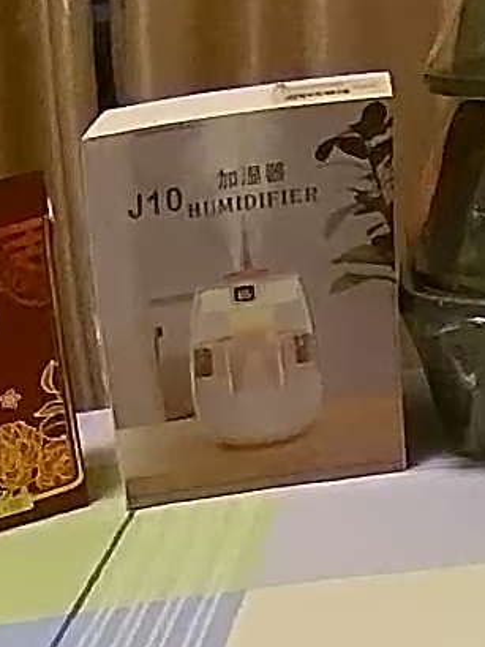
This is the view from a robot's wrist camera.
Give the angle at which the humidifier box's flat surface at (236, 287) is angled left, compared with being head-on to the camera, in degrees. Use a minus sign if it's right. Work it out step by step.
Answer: Normal (right, down, forward): (-0.07, 0.21, -0.98)
Result: 4
